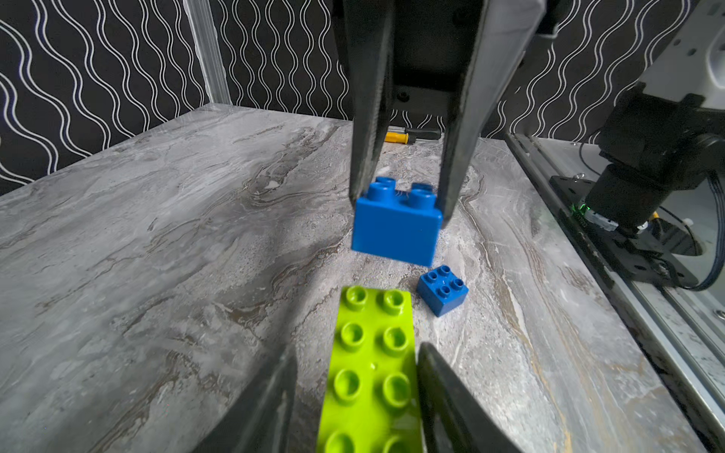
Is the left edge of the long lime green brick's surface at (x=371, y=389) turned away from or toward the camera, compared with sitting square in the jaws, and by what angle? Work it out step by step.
Normal (right, down, forward): [0.02, -0.69, -0.73]
Line between the fingertips: [1.00, 0.00, 0.02]
Result: 0 degrees
